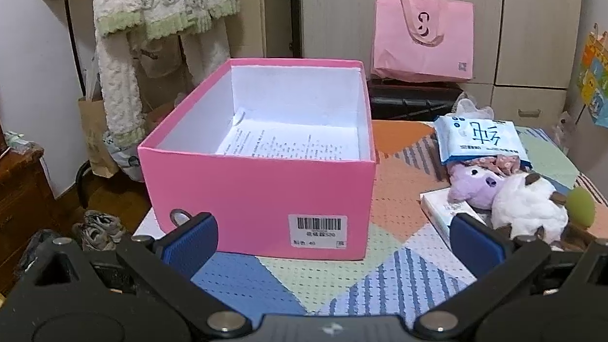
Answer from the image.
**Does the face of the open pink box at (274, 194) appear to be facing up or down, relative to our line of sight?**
Down.

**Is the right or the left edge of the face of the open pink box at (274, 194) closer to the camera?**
The right edge.

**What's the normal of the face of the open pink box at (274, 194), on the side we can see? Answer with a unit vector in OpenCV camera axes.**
[-0.11, 0.54, -0.83]

